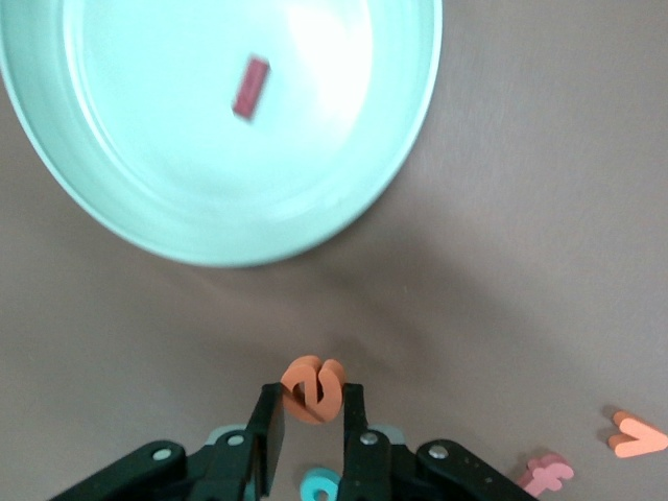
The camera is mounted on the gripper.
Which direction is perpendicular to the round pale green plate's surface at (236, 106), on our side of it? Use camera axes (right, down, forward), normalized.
[-0.13, 0.20, -0.97]
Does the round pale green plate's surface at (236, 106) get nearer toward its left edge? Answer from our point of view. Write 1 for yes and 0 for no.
0
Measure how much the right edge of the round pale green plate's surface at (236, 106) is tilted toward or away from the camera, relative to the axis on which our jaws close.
7 deg toward the camera
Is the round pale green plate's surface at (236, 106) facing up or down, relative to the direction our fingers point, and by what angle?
7 deg down
